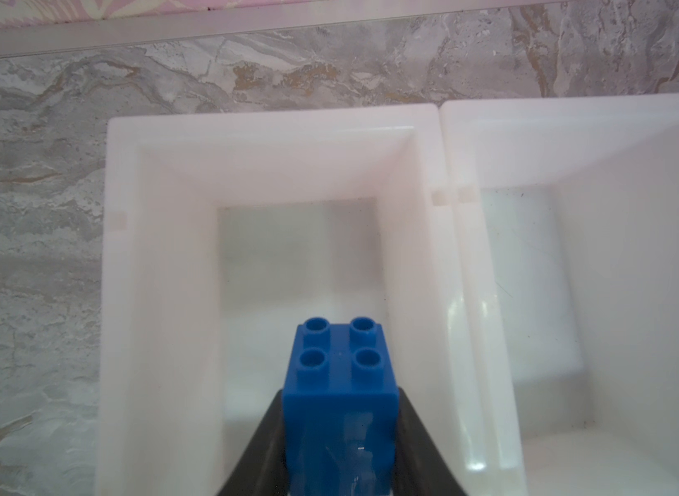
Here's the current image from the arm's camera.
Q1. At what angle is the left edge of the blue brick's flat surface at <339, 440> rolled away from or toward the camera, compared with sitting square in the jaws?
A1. 0°.

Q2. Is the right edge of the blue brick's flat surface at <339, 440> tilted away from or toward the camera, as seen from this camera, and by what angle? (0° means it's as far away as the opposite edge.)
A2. 1° away from the camera.

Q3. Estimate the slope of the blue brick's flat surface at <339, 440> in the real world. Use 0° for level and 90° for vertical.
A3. 11°.

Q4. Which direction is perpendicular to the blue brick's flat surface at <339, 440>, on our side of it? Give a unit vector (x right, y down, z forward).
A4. [0.01, 0.03, -1.00]

